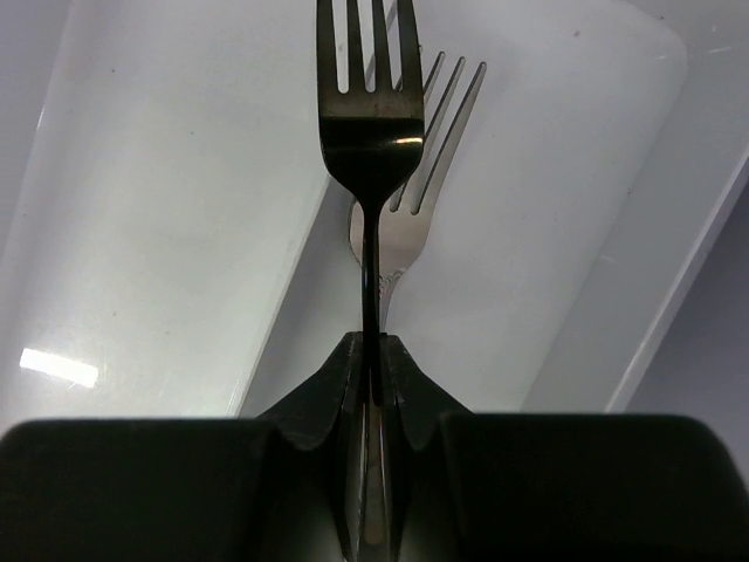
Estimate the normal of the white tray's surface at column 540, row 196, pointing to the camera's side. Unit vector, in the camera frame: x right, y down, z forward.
[0.14, 0.25, -0.96]

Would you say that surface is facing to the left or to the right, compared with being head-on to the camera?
to the right

